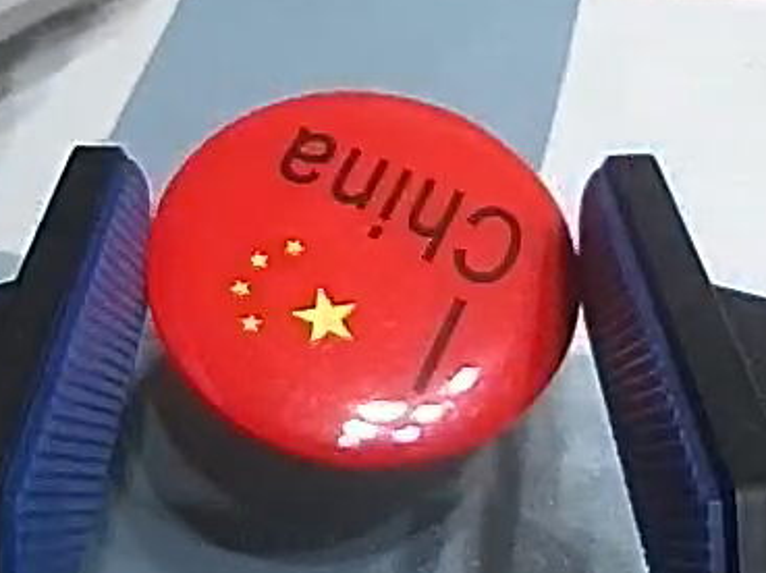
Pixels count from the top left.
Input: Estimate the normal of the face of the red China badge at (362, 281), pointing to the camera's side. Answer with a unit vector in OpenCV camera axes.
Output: (0.10, -0.44, -0.89)
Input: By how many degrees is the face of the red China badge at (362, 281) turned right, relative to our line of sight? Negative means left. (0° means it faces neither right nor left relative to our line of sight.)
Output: 6
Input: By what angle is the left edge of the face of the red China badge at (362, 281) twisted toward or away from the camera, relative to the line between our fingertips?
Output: toward the camera by 5°
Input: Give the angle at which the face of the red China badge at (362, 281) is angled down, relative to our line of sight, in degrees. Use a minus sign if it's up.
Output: -27
